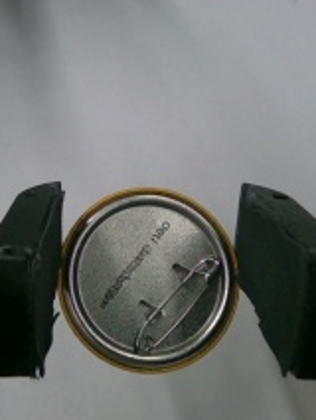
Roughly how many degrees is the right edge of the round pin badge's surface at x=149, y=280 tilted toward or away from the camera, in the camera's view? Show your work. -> Normal (right, down, forward): [0.10, -0.22, -0.97]
Result: away from the camera by 5°
